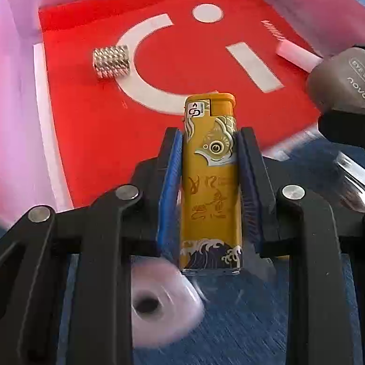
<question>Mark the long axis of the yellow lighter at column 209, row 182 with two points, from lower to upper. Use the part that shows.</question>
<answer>column 209, row 271 and column 209, row 92</answer>
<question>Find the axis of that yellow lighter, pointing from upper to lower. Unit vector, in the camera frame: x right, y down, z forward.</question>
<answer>(-0.04, 0.96, -0.27)</answer>
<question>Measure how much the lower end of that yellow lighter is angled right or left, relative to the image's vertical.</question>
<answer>0°</answer>
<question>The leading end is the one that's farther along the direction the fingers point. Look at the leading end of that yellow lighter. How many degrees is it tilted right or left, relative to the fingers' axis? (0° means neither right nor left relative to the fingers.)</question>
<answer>0°</answer>
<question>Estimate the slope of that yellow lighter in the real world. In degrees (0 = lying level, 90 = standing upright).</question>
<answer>7°</answer>
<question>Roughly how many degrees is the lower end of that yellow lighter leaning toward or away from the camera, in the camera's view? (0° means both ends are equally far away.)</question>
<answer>18° toward</answer>
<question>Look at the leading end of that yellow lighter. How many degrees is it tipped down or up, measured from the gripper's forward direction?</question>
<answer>35° up</answer>
